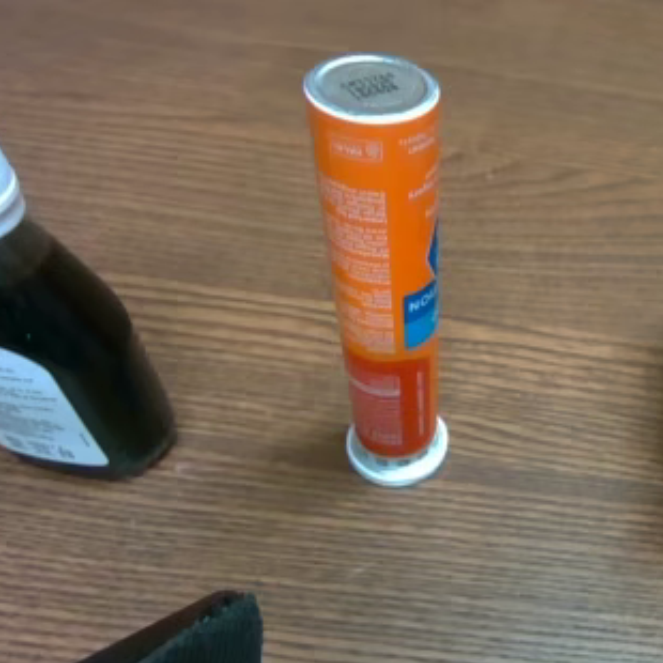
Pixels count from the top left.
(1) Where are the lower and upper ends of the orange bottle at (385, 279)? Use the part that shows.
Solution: (404, 484) and (366, 54)
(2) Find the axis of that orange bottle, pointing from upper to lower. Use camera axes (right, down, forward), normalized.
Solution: (0.11, 0.67, 0.74)
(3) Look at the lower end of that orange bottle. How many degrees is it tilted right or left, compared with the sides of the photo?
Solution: 5 deg right
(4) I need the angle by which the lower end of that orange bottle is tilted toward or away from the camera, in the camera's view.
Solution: 49 deg away
